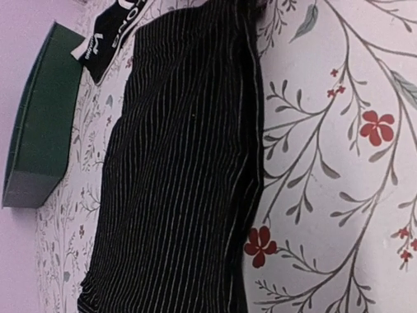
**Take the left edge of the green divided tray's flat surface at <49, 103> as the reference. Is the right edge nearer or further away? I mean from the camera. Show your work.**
Normal (right, down, forward): x=0.77, y=-0.34, z=-0.53
Result: Further away.

